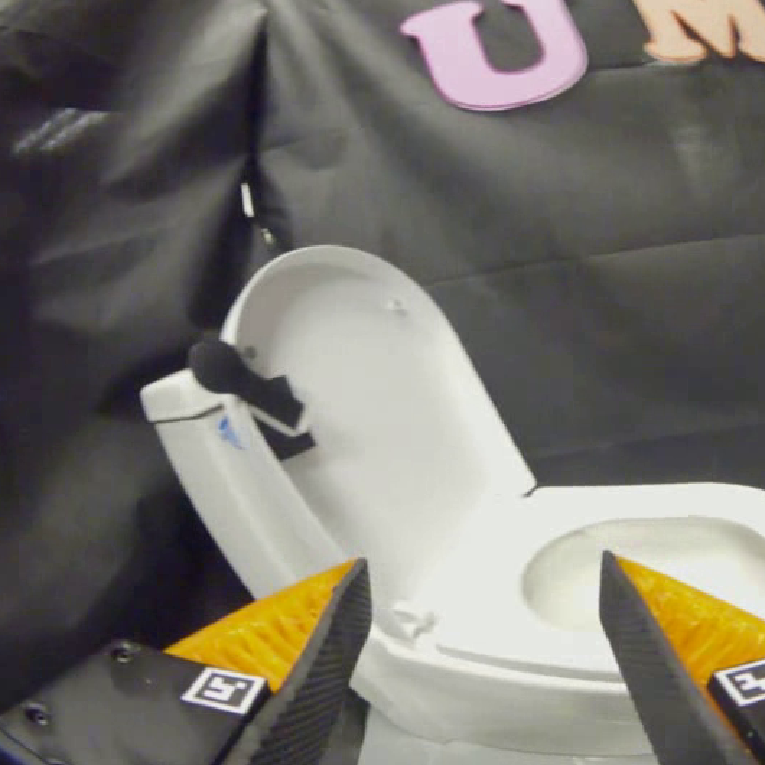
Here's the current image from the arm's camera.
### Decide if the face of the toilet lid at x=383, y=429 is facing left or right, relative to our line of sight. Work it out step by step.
Normal (right, down, forward): [0.68, -0.17, -0.71]
Result: Right.

